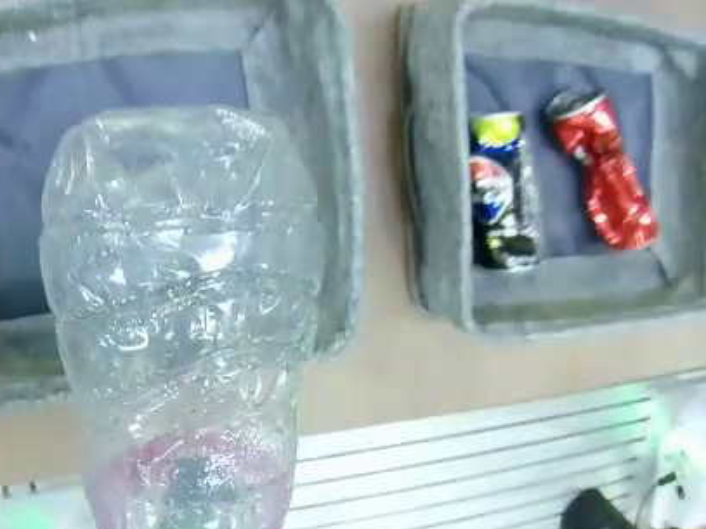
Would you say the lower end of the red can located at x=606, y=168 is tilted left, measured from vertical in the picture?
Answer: No.
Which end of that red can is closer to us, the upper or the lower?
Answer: Upper.
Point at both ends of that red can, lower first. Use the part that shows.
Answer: x=632, y=250 and x=573, y=88
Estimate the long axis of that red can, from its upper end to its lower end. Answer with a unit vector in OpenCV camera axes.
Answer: x=0.46, y=0.83, z=0.31
